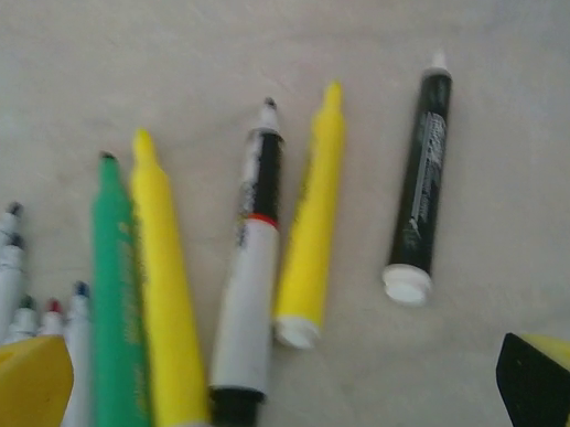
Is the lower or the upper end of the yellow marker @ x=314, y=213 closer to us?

the lower end

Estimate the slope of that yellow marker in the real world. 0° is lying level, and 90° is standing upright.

1°

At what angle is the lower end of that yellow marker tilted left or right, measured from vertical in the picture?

9° left

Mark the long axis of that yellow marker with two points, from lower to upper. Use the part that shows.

x=292, y=347 and x=336, y=82

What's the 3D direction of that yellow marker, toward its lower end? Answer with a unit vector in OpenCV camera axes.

x=-0.17, y=0.81, z=-0.56

